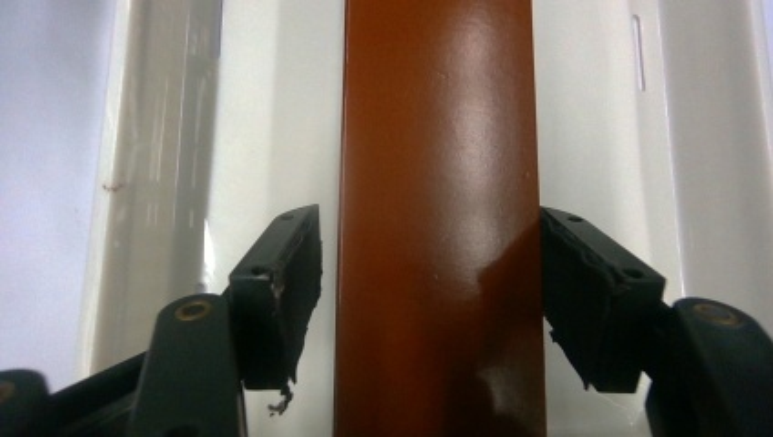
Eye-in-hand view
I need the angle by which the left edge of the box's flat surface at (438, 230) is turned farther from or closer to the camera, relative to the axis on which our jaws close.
Closer to the camera by 3 degrees.
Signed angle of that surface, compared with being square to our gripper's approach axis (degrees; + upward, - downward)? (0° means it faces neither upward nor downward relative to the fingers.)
24
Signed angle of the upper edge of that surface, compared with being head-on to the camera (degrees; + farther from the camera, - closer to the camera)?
4
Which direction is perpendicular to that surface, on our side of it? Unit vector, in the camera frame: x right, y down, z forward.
[0.06, -0.10, -0.99]
